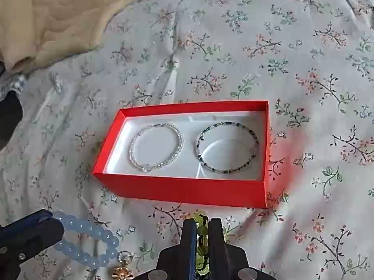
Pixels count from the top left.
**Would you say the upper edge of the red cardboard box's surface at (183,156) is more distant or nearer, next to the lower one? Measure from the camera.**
More distant

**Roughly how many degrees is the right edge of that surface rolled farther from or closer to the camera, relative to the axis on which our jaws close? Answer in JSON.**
{"direction": "closer", "degrees": 14}

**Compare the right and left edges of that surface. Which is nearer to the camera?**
Right

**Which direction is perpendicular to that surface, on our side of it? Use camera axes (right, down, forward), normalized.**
[-0.30, -0.54, -0.78]

